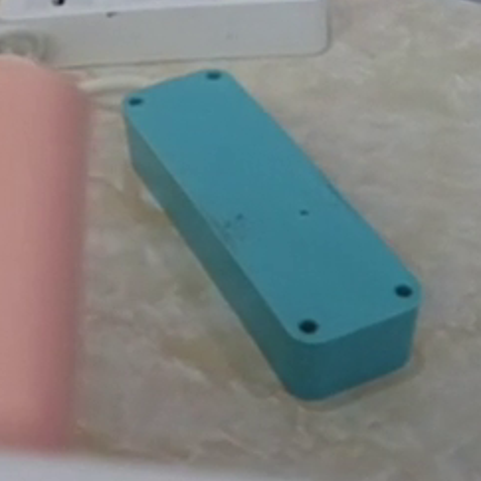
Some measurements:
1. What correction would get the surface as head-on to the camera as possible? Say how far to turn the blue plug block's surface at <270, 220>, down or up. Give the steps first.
Normal (right, down, forward): x=-0.04, y=-0.73, z=-0.68
Result: turn it down by 48 degrees
